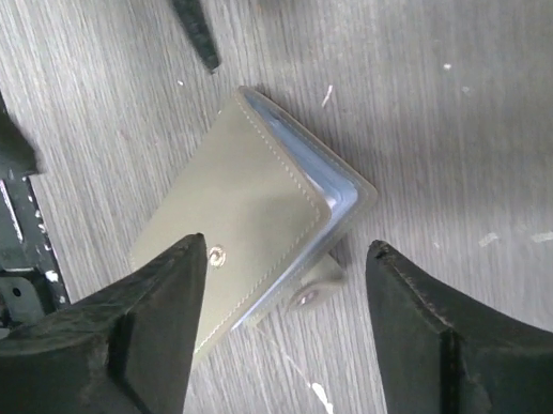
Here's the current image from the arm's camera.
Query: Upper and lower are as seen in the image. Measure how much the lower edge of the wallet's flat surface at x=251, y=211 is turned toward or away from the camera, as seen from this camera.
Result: Toward the camera by 6°
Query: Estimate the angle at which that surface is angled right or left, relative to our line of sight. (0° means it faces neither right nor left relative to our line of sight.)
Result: Left by 42°
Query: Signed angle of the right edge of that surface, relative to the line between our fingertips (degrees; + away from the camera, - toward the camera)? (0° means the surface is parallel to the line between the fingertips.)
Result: -37
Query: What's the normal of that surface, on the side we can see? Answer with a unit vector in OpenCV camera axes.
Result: [-0.63, -0.08, -0.77]
